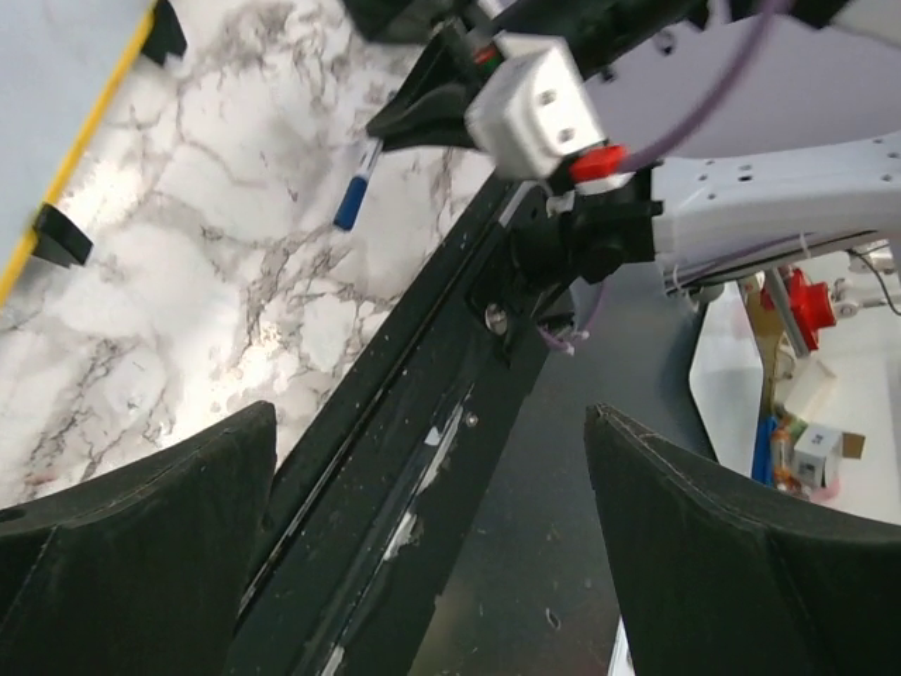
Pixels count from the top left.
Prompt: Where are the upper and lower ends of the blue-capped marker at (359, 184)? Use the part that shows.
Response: (377, 138) and (341, 229)

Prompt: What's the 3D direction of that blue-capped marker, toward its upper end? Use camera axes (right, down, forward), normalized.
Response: [0.19, -0.83, 0.52]

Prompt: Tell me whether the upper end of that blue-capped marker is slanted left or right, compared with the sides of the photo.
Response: right

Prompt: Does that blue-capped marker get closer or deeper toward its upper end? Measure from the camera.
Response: deeper

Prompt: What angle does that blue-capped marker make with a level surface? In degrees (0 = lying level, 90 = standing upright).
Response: 3°

